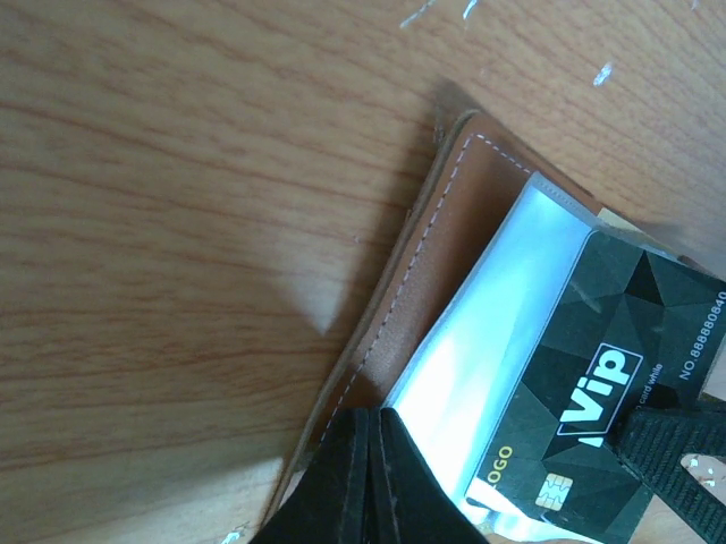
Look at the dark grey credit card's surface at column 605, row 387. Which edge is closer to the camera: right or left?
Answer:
left
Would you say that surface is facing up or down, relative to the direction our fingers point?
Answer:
up
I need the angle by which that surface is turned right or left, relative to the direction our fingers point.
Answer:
right by 8°
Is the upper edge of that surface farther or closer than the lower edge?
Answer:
closer
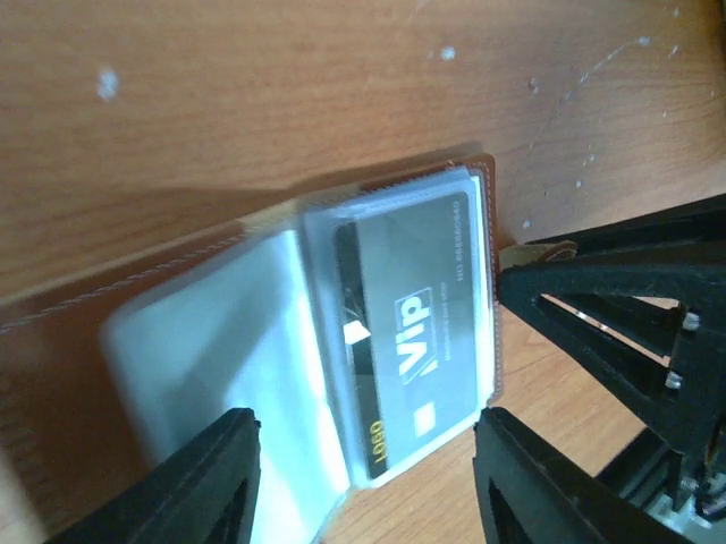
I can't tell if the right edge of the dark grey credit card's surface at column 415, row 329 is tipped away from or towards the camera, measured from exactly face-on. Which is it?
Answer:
away
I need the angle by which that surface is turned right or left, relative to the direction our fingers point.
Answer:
right by 34°
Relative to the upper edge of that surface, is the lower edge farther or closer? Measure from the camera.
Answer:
farther
